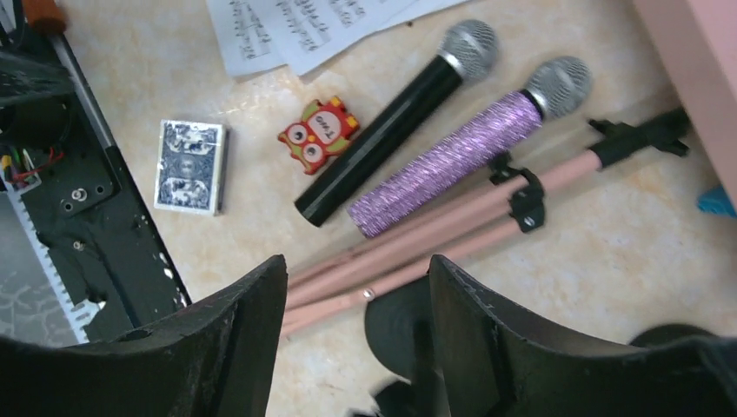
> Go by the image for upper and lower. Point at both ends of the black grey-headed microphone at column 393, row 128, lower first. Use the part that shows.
column 304, row 217 and column 492, row 29
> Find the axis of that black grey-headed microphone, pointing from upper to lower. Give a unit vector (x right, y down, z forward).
(-0.71, 0.69, 0.13)
